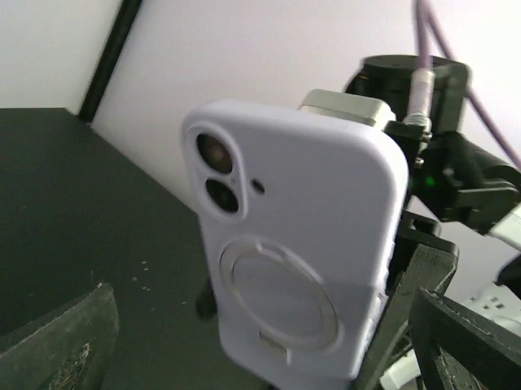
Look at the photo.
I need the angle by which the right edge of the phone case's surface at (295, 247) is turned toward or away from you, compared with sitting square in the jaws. Toward me by 28 deg
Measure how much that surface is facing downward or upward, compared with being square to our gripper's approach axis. Downward by 8 deg
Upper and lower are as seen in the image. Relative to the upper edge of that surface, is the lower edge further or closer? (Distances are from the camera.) Further
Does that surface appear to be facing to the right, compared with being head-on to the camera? Nope
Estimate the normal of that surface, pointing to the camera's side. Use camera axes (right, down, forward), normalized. x=-0.49, y=0.48, z=-0.73
